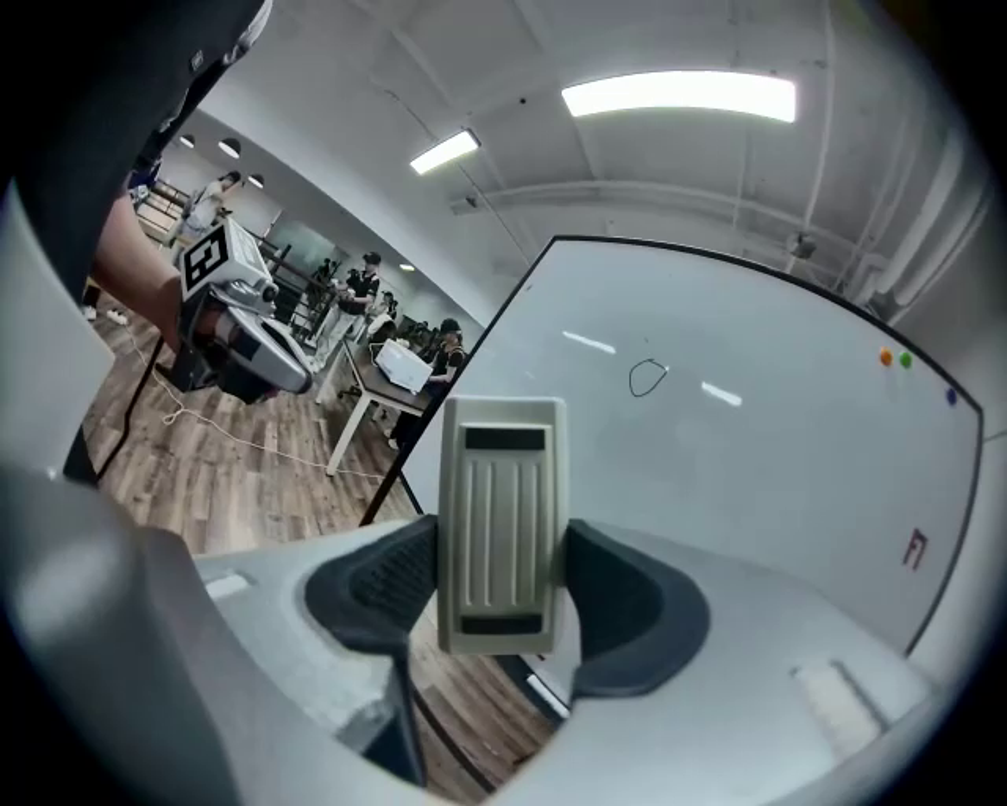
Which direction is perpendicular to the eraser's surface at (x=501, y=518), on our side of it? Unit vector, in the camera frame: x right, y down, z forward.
(0.03, -0.33, -0.94)

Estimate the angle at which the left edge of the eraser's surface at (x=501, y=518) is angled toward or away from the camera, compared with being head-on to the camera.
Toward by 1°

